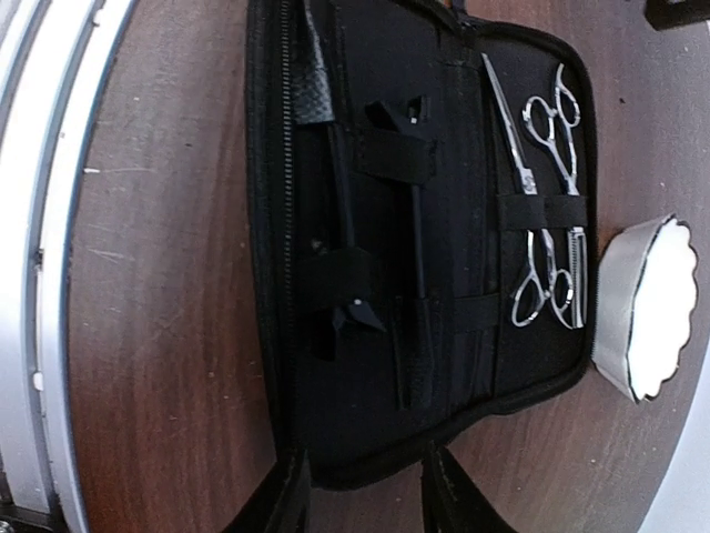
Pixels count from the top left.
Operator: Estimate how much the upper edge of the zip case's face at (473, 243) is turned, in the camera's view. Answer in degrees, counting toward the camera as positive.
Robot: 4
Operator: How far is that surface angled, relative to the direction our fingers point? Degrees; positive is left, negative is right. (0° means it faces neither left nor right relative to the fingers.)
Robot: -25
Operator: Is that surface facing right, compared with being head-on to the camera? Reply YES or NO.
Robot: YES
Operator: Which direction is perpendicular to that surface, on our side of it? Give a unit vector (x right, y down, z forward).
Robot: [0.38, 0.11, -0.92]
